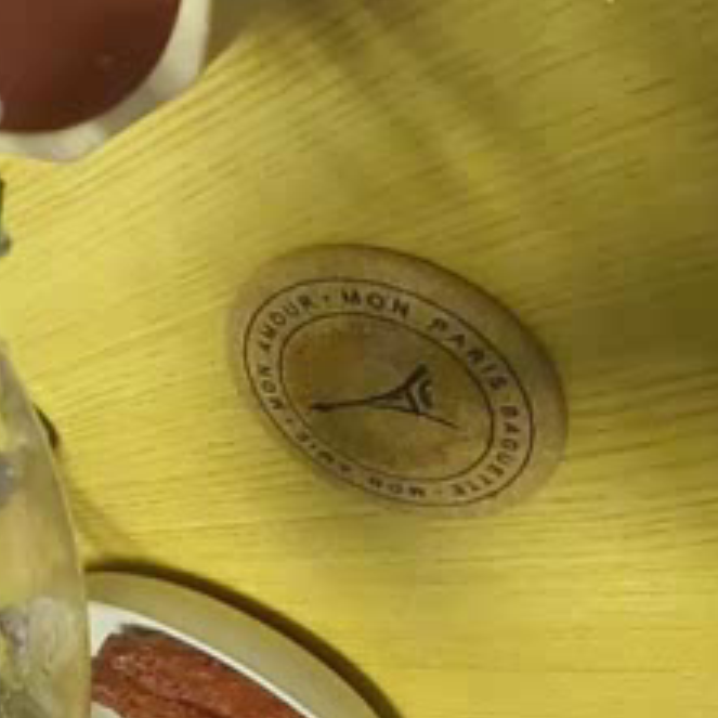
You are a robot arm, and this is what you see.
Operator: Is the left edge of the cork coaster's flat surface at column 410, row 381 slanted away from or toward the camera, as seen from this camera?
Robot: away
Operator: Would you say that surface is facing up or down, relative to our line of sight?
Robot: down
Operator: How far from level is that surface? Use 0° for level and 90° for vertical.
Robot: 1°
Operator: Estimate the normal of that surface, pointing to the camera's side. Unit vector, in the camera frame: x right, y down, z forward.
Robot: (-0.42, 0.63, -0.65)
